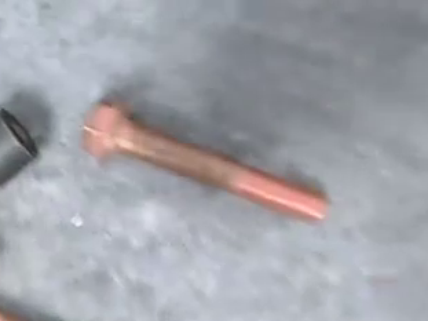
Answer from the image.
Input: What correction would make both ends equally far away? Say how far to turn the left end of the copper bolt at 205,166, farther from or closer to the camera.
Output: turn it 13 degrees farther from the camera
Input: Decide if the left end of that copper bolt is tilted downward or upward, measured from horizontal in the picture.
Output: up
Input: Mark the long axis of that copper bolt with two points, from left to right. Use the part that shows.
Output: 85,120 and 326,212
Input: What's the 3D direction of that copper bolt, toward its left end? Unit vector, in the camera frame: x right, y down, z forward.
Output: [-0.91, -0.35, -0.22]
